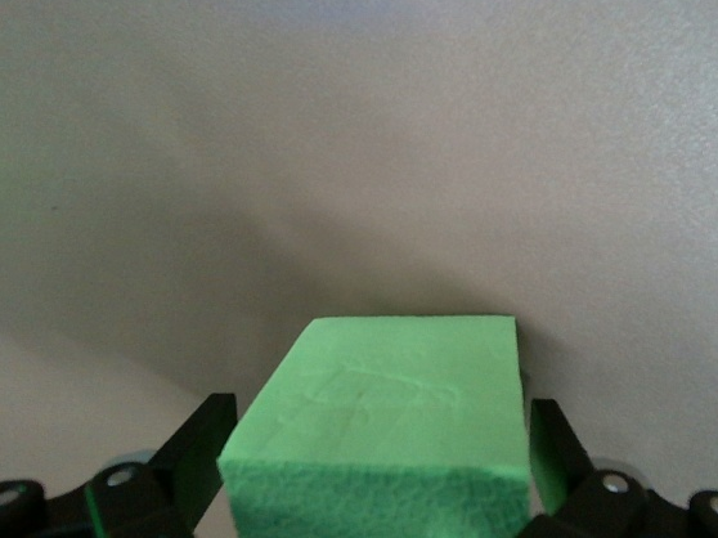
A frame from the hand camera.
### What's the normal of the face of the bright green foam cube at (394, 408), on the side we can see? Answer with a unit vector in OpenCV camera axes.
(-0.12, -0.91, -0.40)

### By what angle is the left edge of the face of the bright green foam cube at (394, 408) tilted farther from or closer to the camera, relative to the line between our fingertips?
3 degrees farther

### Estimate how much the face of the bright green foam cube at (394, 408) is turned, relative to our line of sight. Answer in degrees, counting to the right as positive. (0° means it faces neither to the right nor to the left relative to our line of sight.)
-9

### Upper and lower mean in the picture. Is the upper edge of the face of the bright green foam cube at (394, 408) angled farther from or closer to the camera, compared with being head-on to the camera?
Farther

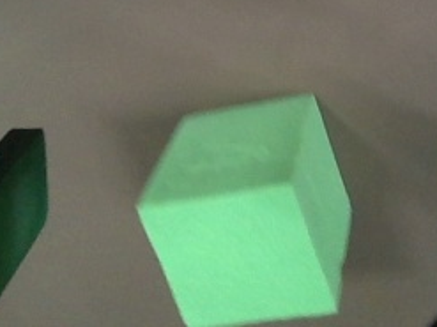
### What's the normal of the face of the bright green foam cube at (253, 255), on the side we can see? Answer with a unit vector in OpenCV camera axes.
(-0.20, 0.56, -0.81)

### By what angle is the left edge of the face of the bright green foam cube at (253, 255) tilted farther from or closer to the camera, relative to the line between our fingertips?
6 degrees farther

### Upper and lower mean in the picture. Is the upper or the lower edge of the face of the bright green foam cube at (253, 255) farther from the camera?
Lower

